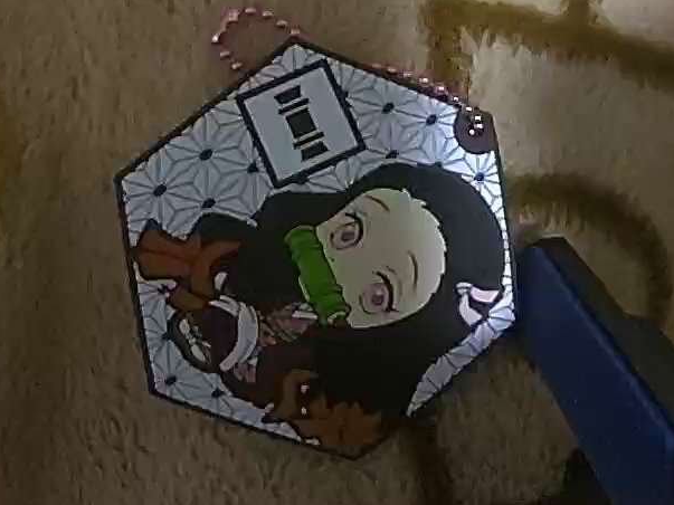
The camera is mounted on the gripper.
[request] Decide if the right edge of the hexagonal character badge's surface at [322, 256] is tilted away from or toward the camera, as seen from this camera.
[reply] Away
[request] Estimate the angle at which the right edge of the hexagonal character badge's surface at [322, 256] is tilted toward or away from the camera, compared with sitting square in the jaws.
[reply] 1° toward
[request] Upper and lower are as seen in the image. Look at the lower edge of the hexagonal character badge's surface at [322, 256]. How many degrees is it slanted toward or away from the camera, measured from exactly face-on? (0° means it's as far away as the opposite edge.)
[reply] 7° away
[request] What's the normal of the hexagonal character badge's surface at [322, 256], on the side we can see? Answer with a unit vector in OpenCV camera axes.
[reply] [0.16, 0.11, -0.98]
